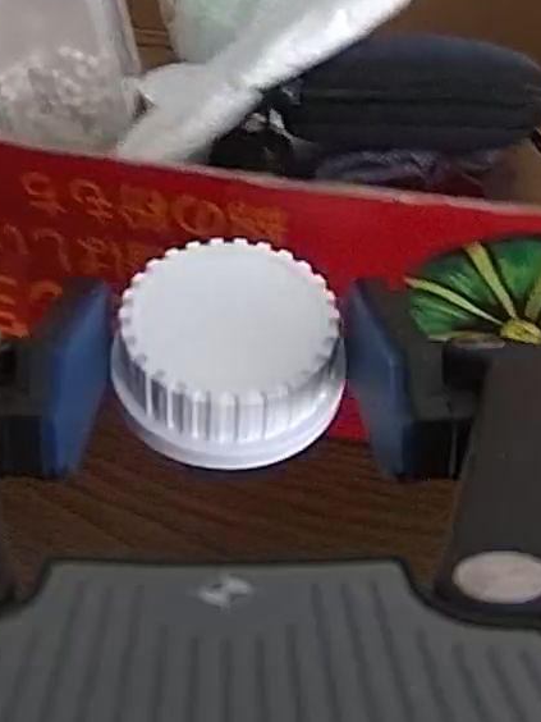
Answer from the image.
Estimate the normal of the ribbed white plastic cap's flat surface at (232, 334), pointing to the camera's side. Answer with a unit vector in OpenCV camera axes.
[0.05, -0.64, -0.76]
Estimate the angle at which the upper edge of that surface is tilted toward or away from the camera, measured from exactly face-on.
42° away from the camera.
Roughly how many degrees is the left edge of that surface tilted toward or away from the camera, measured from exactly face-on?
1° toward the camera.
